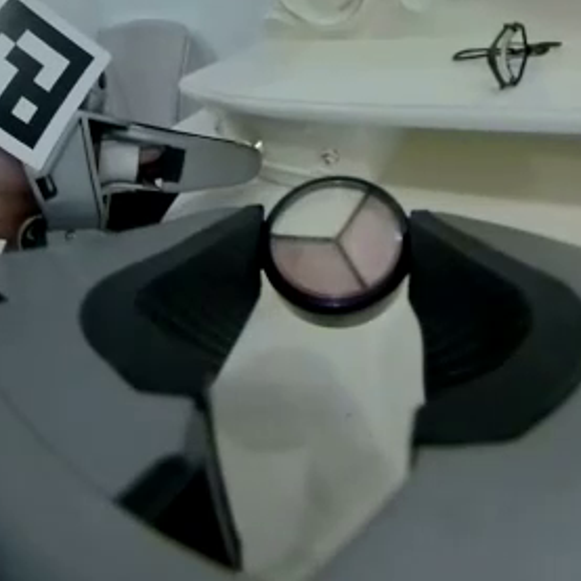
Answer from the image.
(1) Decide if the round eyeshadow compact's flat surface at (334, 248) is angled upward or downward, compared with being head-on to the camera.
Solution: up
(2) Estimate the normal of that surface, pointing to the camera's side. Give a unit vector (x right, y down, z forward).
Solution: [-0.17, -0.13, -0.98]
